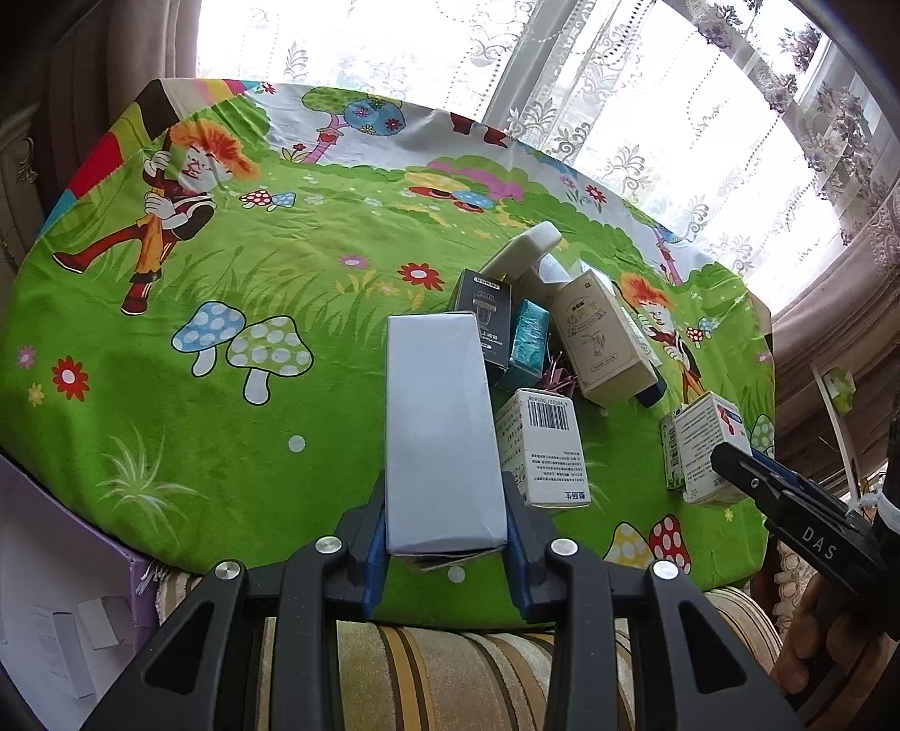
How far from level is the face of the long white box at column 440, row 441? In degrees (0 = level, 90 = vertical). 14 degrees.
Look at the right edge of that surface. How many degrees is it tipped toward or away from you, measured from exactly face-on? Away by 4 degrees.
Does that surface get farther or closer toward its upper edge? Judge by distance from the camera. Farther.
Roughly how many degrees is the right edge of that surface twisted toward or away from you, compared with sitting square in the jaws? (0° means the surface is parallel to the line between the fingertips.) Away by 3 degrees.
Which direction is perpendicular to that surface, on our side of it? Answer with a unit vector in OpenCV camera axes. (0.09, -0.58, -0.81)
